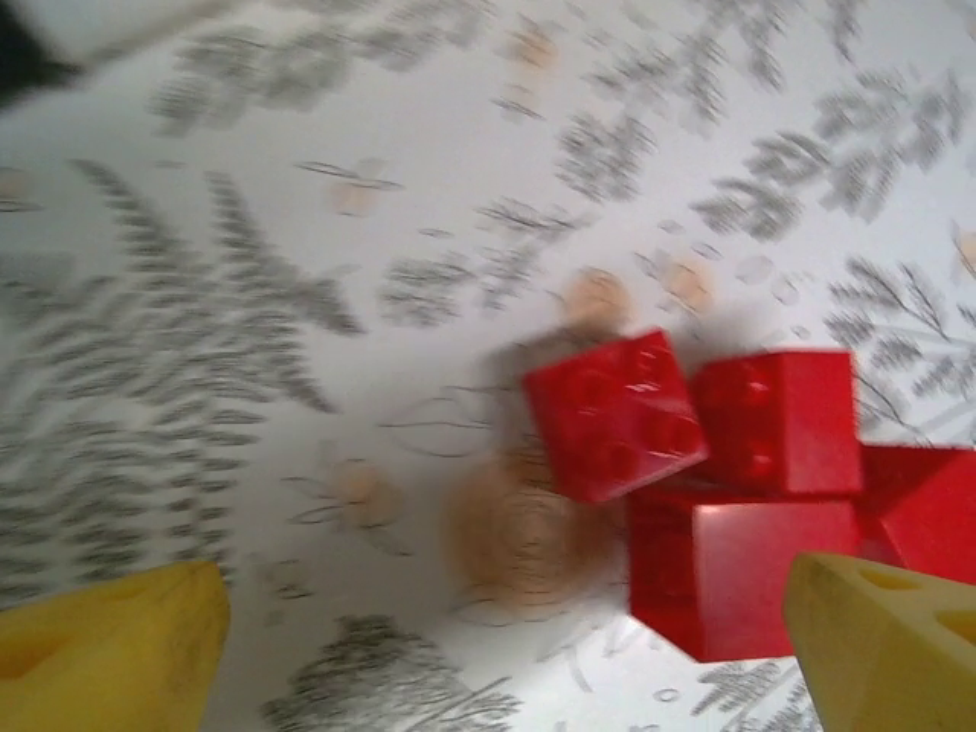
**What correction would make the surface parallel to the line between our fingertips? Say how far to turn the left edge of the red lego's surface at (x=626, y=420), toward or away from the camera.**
Turn it 13 degrees away from the camera.

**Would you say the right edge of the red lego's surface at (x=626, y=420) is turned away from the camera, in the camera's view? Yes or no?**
Yes.

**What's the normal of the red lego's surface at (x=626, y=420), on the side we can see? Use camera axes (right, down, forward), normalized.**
x=0.20, y=-0.12, z=-0.97

